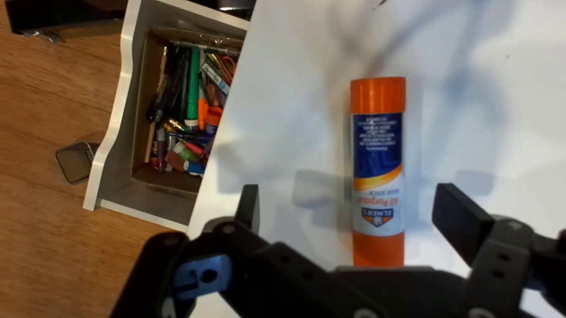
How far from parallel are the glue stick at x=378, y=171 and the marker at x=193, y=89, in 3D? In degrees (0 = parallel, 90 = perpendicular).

9 degrees

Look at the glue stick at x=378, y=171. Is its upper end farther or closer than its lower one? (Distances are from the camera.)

Closer

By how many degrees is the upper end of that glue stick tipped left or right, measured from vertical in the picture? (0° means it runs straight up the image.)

Left by 1 degree

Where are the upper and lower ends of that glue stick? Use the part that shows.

x=377, y=77 and x=380, y=267

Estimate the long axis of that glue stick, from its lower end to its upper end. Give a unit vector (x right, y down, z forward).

(-0.06, -0.99, -0.15)

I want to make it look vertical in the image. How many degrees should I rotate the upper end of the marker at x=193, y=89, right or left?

Turn it left by 2 degrees

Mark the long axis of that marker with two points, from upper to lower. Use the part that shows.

x=194, y=48 and x=191, y=128

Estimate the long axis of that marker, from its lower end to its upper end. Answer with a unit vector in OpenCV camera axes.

(0.09, -0.97, -0.21)

